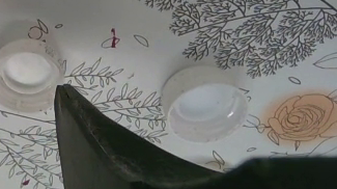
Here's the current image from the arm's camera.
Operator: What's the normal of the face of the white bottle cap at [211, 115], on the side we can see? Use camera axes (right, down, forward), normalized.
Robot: x=0.31, y=0.56, z=-0.77
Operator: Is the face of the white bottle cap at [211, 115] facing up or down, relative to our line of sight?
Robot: down
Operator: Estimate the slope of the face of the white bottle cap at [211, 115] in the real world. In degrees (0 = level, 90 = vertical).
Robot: 5°
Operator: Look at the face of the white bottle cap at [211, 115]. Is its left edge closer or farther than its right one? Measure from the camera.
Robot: closer
